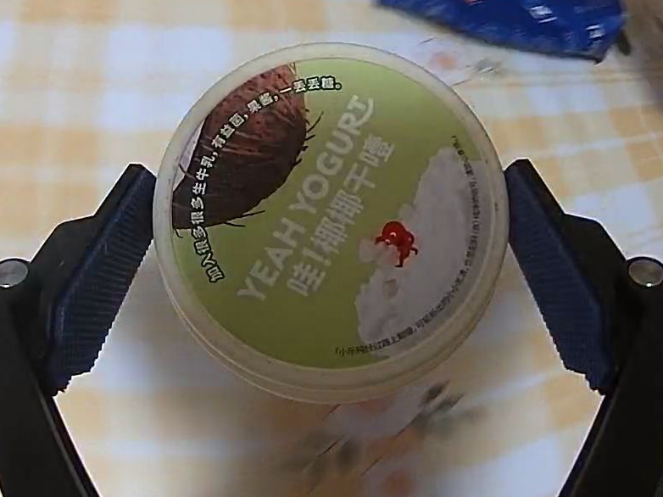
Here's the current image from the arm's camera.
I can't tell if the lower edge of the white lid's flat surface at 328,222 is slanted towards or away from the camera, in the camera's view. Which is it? towards
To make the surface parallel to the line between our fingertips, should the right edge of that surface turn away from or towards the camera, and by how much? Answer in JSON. {"turn": "towards", "degrees": 2}
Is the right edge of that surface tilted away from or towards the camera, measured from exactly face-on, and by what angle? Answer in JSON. {"direction": "away", "degrees": 3}
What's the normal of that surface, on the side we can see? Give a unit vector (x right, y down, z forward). (0.06, -0.12, -0.99)
